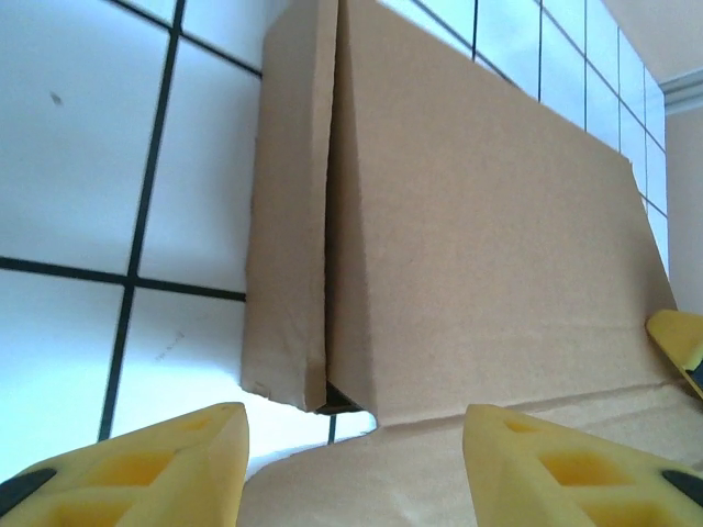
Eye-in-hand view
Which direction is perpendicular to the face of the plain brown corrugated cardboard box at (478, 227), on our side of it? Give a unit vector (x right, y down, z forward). x=0.60, y=-0.20, z=-0.77
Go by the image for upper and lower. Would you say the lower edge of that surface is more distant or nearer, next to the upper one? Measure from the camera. Nearer
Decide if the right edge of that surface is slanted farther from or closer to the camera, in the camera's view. Farther from the camera
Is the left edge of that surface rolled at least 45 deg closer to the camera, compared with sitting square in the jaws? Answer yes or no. No
